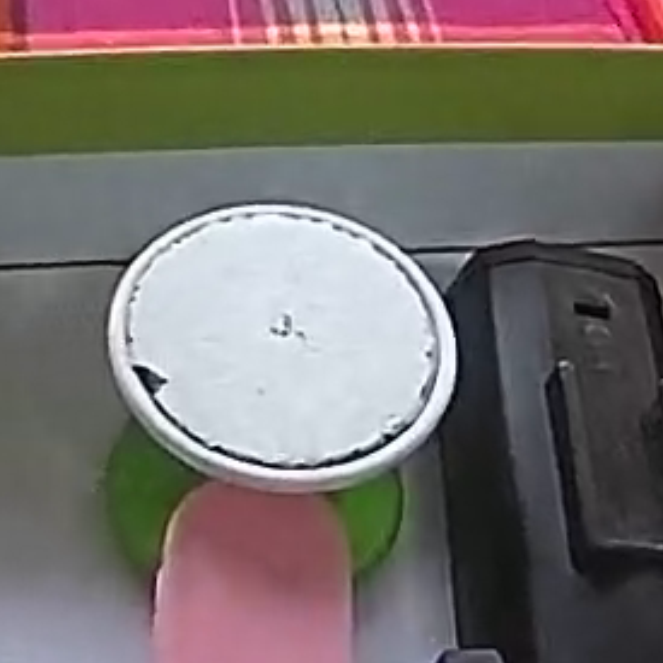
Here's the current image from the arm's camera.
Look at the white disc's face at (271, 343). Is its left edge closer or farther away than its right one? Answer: closer
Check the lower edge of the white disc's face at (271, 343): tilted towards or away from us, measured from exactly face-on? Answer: towards
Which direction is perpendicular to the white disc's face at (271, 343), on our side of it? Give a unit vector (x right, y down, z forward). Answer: (0.15, -0.60, -0.78)
